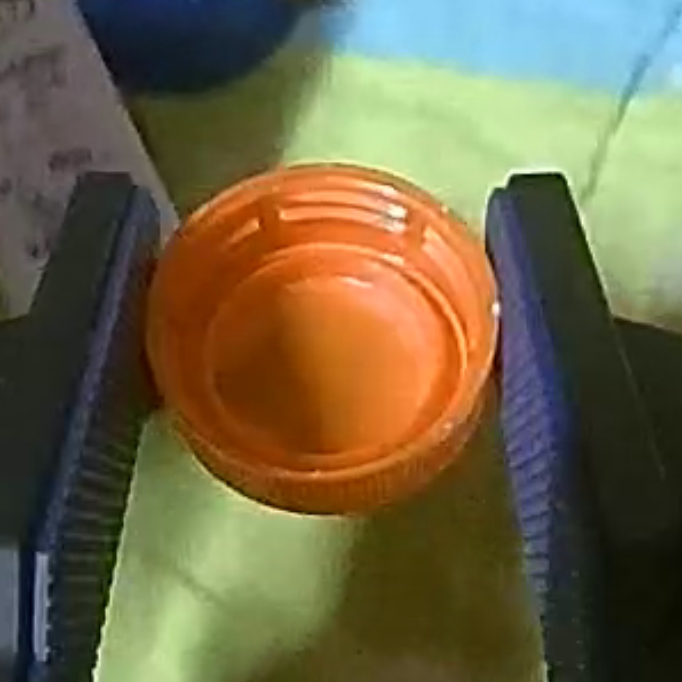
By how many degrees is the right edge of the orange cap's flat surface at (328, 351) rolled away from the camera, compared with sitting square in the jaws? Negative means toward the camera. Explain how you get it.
Normal (right, down, forward): [-0.09, -0.29, -0.95]
Line between the fingertips: [1.00, 0.00, 0.01]
Result: -6
